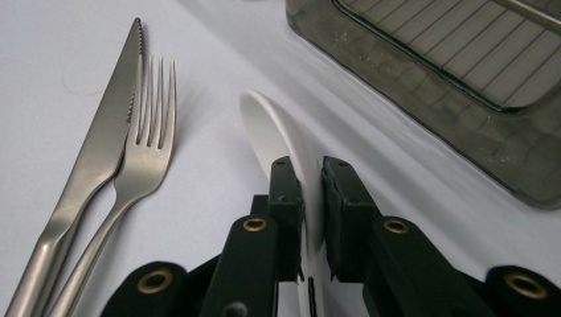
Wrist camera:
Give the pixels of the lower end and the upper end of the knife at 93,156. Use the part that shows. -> 26,316 and 148,24
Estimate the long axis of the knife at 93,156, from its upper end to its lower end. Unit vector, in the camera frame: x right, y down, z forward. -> x=-0.11, y=0.91, z=-0.40
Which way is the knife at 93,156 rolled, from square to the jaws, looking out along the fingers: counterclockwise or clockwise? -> Clockwise.
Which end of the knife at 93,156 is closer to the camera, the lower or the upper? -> Lower.
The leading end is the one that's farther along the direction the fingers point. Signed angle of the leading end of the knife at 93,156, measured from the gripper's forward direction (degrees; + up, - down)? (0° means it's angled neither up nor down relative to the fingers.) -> 49
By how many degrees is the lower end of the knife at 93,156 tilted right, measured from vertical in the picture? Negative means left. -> -23
